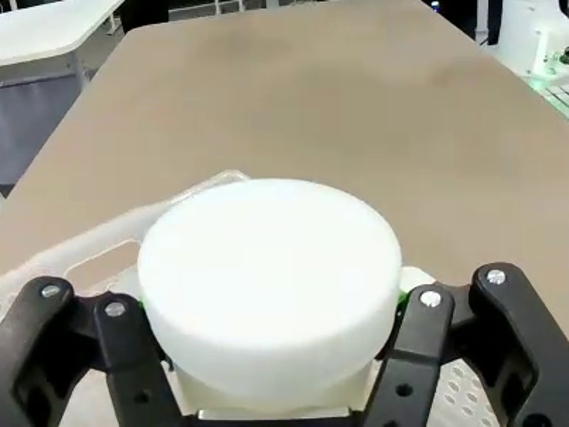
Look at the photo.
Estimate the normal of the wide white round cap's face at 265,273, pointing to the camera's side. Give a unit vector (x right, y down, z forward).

[-0.07, -0.75, -0.66]

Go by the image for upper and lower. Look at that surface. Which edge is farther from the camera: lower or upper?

The upper edge.

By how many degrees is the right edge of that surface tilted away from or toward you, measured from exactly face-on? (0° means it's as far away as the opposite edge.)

7° toward me.

